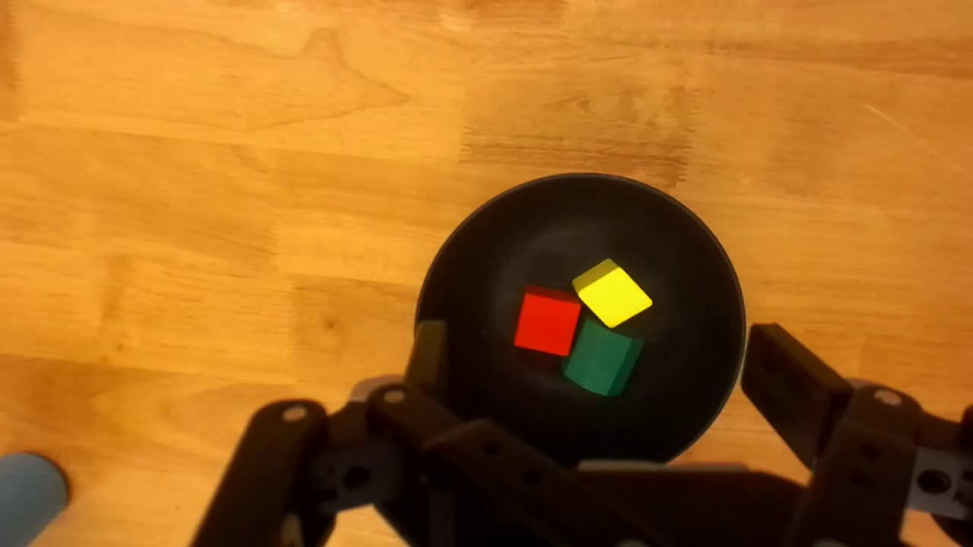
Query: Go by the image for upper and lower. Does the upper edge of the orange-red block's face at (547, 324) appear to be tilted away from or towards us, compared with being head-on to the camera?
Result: towards
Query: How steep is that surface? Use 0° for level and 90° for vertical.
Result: 6 deg
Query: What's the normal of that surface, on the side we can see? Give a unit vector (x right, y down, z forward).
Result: (-0.14, 0.25, -0.96)
